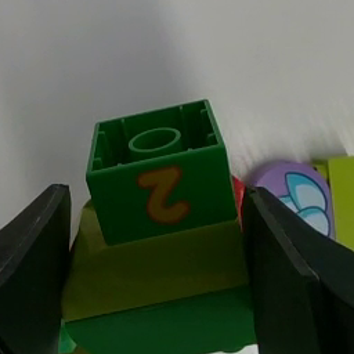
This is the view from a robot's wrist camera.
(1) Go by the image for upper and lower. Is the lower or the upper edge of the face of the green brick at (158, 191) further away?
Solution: Lower.
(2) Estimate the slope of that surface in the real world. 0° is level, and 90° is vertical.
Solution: 31°.
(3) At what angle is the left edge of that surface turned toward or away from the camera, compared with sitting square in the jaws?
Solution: 3° toward.
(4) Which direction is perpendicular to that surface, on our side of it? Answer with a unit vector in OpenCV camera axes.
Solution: [0.08, 0.55, -0.83]
